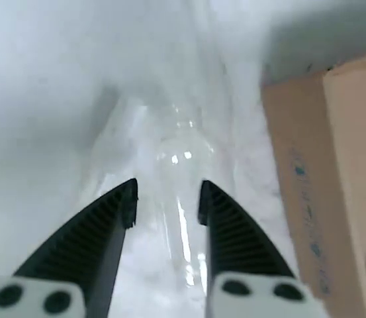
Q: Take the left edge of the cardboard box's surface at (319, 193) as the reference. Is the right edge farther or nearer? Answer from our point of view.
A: Nearer
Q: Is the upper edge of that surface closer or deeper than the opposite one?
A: Closer
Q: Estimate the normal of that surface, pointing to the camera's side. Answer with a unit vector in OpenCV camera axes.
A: [-0.95, 0.25, -0.19]
